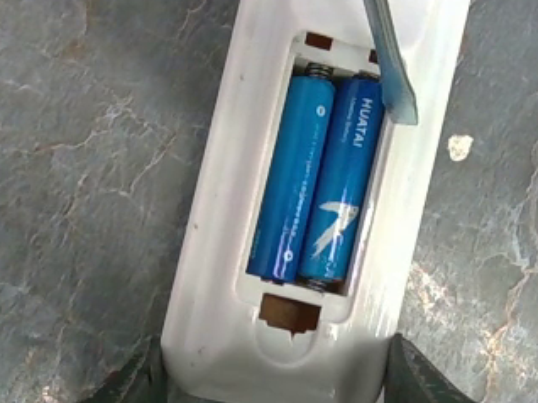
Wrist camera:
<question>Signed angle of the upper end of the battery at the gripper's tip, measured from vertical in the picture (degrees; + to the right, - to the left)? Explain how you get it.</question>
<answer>Ends: upper (317,64); lower (269,280)
Result: 12</answer>
